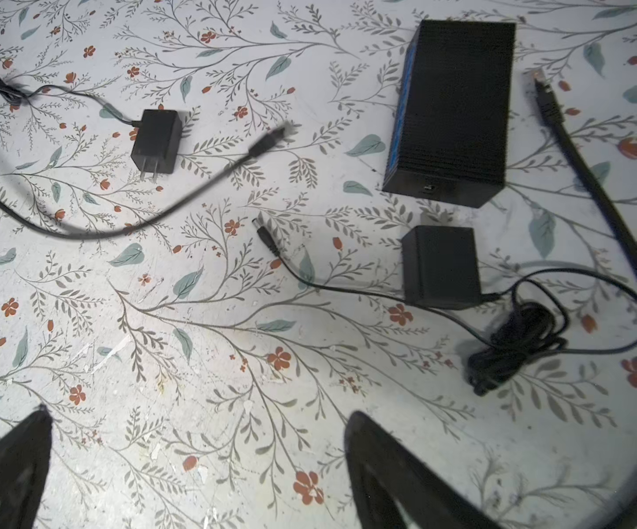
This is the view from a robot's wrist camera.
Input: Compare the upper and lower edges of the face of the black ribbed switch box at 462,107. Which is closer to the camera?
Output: the lower edge
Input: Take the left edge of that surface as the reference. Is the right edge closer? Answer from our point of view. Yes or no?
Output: no
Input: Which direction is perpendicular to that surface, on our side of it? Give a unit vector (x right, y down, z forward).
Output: [0.14, -0.30, -0.94]
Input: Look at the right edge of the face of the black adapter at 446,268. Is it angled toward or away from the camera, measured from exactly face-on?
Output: away from the camera
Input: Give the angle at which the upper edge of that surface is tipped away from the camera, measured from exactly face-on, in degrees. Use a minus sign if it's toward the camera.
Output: 19
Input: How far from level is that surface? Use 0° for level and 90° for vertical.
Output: 1°
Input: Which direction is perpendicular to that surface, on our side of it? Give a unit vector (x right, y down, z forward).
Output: [0.15, -0.30, -0.94]
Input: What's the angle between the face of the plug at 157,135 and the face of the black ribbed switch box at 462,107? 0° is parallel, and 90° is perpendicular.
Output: 2°
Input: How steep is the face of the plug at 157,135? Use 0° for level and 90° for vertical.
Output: 0°
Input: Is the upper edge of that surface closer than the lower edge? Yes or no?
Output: no
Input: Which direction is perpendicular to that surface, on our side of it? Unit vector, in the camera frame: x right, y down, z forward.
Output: [0.17, -0.29, -0.94]
